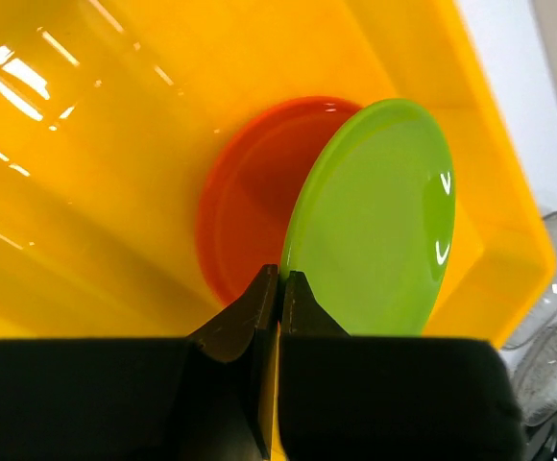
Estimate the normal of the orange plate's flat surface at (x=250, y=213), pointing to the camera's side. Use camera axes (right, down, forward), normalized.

[0.58, 0.29, -0.76]

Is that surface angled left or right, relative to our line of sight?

Right

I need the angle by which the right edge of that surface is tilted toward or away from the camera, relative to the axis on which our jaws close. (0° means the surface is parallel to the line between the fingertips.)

39° away from the camera

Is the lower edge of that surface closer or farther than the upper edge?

Farther

